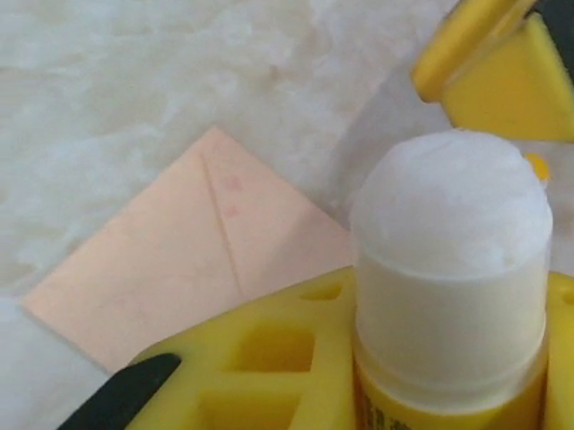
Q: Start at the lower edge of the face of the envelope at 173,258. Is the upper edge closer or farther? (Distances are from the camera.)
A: Farther
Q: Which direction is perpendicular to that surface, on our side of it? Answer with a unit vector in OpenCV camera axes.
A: x=0.22, y=-0.33, z=-0.92
